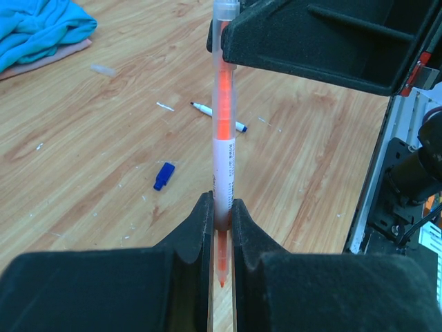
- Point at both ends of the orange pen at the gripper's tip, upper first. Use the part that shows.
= column 220, row 0 and column 225, row 286
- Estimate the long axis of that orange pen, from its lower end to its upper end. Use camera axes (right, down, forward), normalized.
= x=-0.02, y=-0.92, z=-0.39
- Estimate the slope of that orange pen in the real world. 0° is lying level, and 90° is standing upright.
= 53°
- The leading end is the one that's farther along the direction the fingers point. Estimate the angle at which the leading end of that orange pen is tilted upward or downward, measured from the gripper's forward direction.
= up by 63°
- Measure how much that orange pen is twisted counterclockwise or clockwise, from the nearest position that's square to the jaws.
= CCW by 2°
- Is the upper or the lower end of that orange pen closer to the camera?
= upper
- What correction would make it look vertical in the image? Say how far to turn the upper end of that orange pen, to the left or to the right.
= turn it right by 1°
